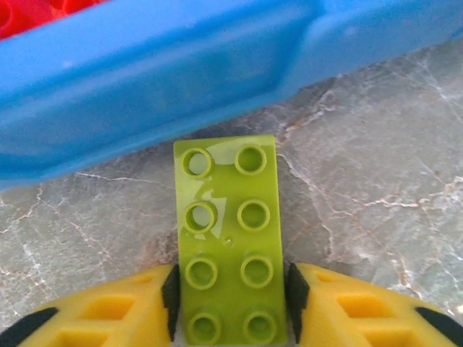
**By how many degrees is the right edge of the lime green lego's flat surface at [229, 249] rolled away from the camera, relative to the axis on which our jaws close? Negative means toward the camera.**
-5

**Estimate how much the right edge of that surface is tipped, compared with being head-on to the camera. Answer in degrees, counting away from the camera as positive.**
-6

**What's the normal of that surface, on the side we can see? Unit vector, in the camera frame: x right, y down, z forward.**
x=-0.09, y=-0.01, z=-1.00

